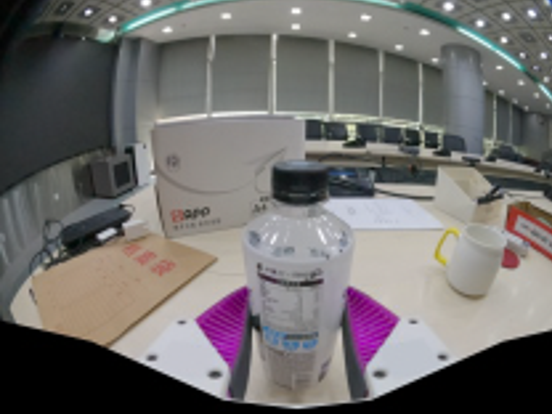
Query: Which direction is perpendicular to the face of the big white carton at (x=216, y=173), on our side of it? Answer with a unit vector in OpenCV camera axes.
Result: x=0.39, y=0.35, z=-0.85
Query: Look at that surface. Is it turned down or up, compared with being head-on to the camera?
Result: down
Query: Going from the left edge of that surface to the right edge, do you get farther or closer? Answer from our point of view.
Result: farther
